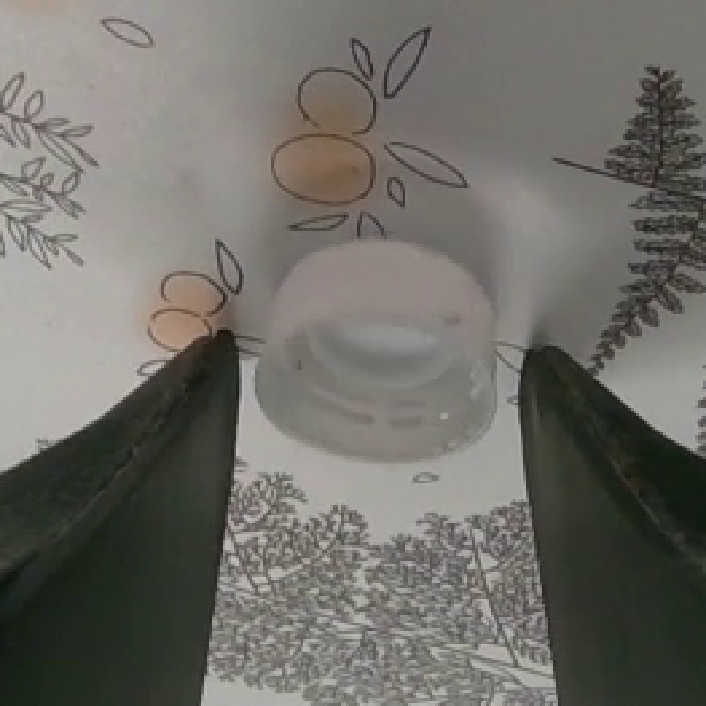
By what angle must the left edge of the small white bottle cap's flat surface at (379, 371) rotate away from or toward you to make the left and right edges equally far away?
turn it 7 degrees toward me
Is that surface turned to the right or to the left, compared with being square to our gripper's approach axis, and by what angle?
6 degrees left
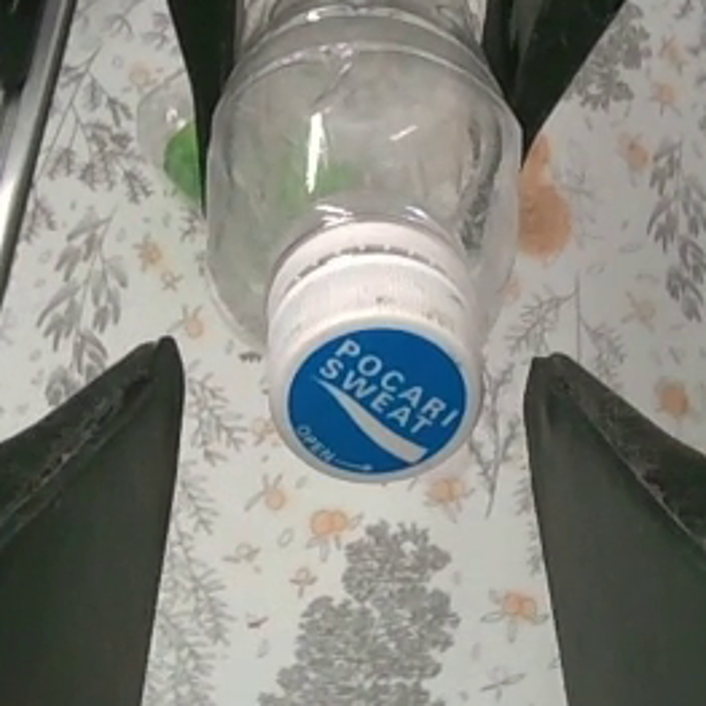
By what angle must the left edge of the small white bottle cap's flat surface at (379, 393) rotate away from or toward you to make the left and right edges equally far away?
turn it 5 degrees away from me
